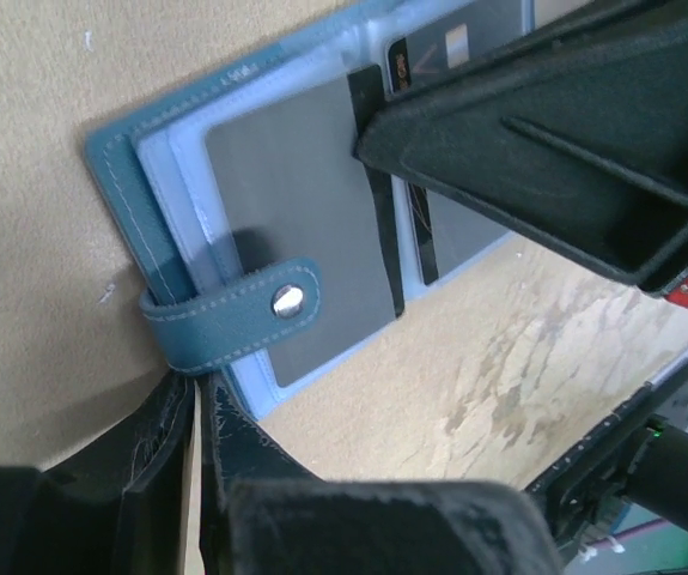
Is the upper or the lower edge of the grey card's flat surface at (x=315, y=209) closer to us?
Upper
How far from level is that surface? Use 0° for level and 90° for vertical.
2°
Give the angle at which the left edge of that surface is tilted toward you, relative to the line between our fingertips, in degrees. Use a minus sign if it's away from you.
30
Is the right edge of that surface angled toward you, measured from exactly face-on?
No
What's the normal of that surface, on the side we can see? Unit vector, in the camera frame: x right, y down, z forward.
[0.68, 0.29, -0.67]
